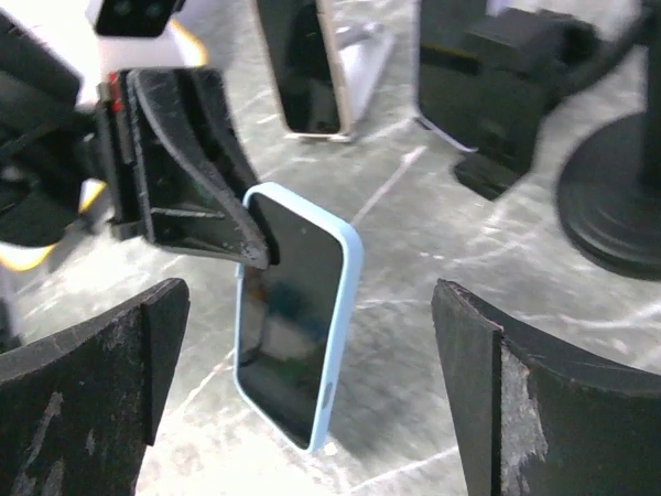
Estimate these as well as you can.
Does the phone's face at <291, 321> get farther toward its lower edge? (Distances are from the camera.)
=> yes
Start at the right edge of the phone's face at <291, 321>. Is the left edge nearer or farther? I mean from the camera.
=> farther
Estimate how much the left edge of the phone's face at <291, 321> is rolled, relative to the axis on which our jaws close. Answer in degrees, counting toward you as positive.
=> -42
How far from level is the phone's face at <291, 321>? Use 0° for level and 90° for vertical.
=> 43 deg
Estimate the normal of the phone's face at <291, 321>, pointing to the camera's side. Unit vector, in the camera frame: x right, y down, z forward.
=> x=-0.68, y=0.26, z=-0.69
